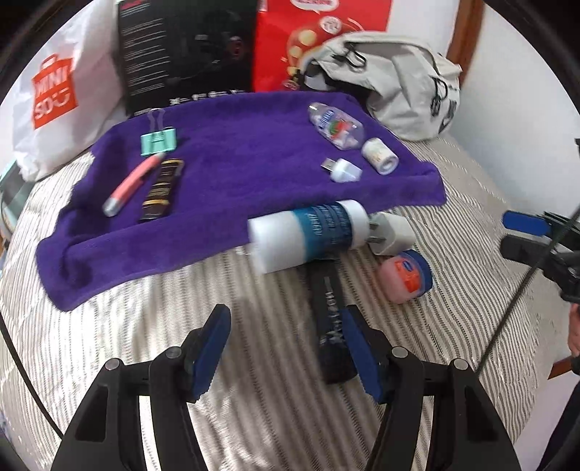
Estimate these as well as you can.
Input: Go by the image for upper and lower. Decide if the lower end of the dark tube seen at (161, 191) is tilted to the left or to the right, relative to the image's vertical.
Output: To the left.
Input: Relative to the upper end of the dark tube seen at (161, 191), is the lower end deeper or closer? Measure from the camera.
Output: Closer.
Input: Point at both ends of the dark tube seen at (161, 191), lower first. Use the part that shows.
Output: (149, 226) and (175, 157)
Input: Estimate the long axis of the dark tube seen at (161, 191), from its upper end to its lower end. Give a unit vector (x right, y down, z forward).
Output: (0.10, 0.81, -0.57)
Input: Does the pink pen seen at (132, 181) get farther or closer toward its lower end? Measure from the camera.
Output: Closer.
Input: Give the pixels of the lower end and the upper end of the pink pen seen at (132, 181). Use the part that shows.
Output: (105, 215) and (162, 150)
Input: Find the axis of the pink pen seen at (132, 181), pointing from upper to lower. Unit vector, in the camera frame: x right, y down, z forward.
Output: (-0.28, 0.78, -0.56)
